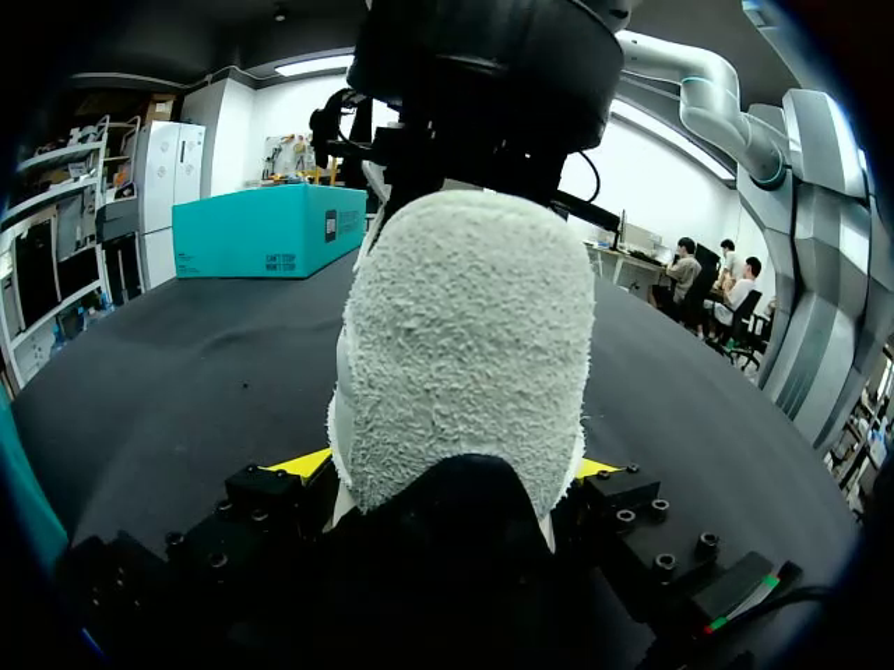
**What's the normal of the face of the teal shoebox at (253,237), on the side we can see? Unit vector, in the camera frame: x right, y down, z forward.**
x=0.02, y=0.44, z=-0.90

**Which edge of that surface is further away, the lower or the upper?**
lower

